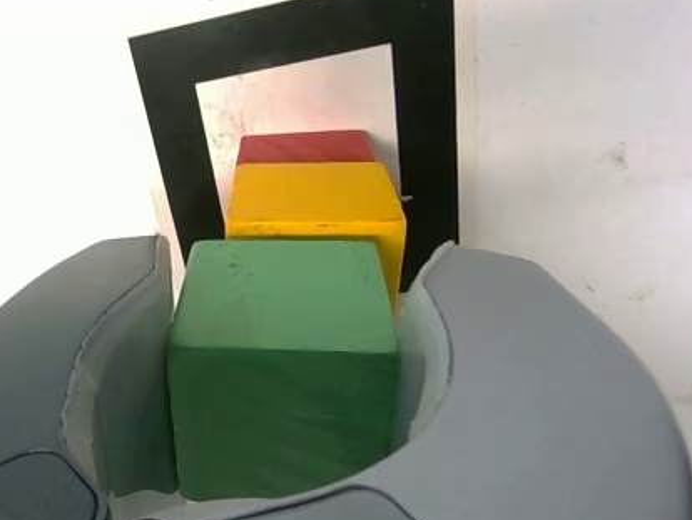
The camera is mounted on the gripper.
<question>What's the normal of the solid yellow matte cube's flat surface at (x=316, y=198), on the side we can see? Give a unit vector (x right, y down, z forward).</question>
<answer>(0.06, -0.88, -0.47)</answer>
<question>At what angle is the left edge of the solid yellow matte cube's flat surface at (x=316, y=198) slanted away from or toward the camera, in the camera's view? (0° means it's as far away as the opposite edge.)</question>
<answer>Toward the camera by 4°.</answer>
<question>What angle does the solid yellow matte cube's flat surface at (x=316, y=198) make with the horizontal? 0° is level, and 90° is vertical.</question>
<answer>89°.</answer>
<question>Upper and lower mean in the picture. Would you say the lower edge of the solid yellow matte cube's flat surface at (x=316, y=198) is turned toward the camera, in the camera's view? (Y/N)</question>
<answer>Y</answer>
